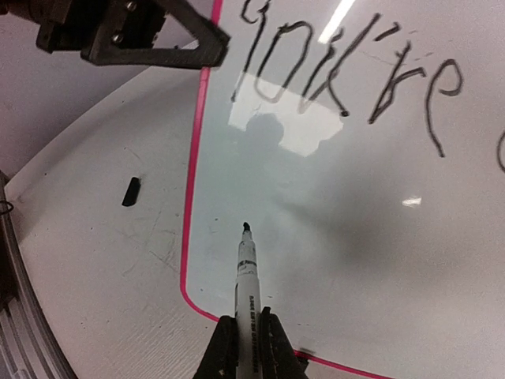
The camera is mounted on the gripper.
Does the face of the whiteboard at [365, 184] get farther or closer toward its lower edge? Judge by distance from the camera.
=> farther
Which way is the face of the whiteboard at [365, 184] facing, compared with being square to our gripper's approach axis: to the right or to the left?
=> left
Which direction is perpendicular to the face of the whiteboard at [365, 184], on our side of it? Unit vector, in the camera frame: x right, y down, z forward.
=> [-0.36, 0.33, -0.87]
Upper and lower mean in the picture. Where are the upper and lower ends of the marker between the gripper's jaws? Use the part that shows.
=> [245, 223] and [249, 378]
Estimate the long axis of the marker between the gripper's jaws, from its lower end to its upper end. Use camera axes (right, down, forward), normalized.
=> [-0.03, -0.47, 0.88]
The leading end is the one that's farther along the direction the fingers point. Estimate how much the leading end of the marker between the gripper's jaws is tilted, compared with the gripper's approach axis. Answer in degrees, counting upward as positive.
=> 2
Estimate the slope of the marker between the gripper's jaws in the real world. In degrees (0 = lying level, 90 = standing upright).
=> 30 degrees
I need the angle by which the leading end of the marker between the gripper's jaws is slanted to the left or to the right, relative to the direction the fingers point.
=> left by 1 degree
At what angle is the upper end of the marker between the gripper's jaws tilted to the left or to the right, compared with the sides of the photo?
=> left by 1 degree
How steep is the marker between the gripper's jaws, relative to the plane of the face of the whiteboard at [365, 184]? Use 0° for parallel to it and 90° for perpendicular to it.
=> 66 degrees
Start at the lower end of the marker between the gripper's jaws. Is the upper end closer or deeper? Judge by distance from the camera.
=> deeper
